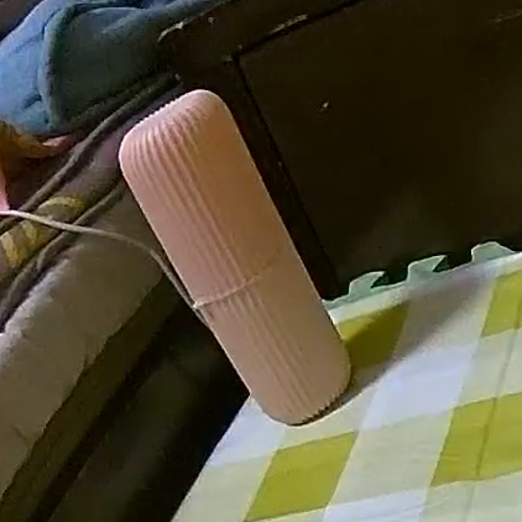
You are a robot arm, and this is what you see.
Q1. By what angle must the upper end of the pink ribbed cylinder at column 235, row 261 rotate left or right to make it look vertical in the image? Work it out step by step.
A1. Ends: upper column 160, row 107; lower column 319, row 414
Result: turn it 27° right

